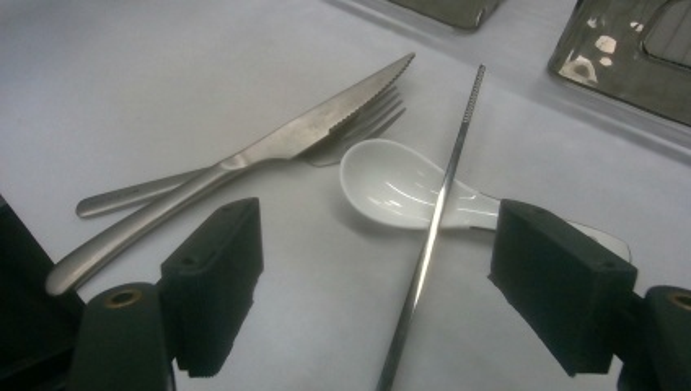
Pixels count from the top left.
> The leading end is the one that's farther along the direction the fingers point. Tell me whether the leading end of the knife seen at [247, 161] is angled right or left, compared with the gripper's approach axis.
right
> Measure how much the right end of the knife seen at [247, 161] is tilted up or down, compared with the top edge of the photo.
up by 30 deg
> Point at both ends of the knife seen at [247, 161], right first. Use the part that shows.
[417, 64] and [37, 280]
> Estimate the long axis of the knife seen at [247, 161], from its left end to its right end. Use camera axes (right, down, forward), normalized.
[0.85, -0.51, 0.12]
